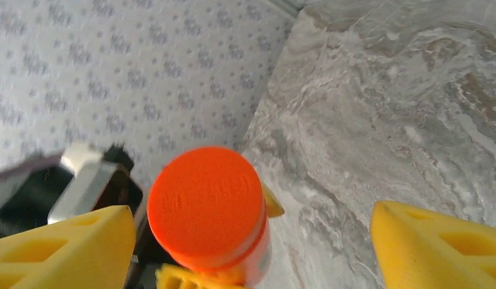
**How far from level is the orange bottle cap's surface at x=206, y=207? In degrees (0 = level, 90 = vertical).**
48 degrees

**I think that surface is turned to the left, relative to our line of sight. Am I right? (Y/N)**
Y

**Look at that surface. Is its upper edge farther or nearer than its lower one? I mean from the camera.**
farther

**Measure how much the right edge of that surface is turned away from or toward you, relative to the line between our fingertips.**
6 degrees toward

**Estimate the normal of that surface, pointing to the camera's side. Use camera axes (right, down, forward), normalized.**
(-0.13, -0.39, -0.91)

